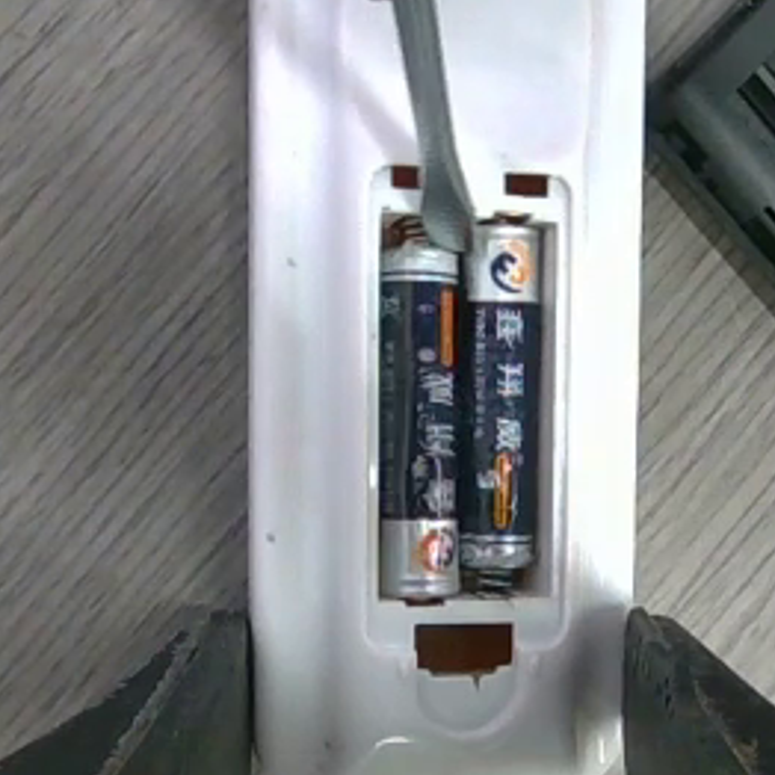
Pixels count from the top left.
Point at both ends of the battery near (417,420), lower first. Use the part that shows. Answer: (418,596) and (416,241)
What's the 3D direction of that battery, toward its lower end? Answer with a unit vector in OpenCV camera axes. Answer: (0.01, 1.00, 0.03)
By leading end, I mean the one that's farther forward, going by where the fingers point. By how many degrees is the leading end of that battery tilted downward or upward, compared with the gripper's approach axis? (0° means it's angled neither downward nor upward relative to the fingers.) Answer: Upward by 47°
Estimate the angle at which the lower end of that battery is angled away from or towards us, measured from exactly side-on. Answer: Away from us by 3°
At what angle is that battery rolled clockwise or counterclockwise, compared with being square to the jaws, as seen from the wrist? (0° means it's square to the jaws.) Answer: 0°
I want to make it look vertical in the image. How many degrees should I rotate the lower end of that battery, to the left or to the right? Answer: 0°
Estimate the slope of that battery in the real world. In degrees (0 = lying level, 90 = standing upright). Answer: 3°
